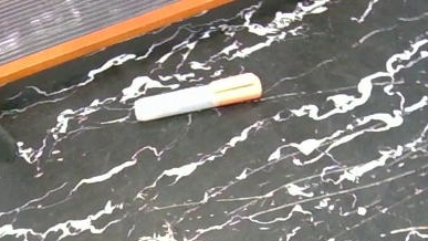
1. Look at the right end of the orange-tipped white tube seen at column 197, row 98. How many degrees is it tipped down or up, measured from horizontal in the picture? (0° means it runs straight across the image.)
Up by 12°.
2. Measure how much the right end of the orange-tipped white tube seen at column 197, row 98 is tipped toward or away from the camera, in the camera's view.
Toward the camera by 8°.
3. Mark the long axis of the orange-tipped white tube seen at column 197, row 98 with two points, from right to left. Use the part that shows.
column 261, row 84 and column 134, row 111
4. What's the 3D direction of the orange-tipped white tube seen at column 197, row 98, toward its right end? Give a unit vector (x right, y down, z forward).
x=0.97, y=-0.20, z=-0.12
